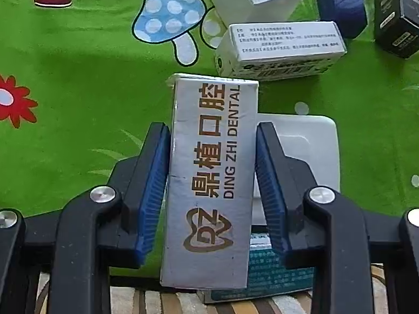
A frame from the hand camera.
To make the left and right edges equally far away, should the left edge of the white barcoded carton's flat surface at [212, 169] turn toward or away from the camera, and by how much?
Turn it 5 degrees away from the camera.
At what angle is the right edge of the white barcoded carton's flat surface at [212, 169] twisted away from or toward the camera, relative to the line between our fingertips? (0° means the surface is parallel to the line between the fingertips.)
3 degrees away from the camera.
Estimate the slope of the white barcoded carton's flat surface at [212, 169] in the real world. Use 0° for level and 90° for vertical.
13 degrees.
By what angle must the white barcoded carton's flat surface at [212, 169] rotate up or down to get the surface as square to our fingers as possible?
Turn it 36 degrees down.
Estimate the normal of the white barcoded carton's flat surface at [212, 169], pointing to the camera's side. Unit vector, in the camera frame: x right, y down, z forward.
x=0.07, y=-0.02, z=-1.00
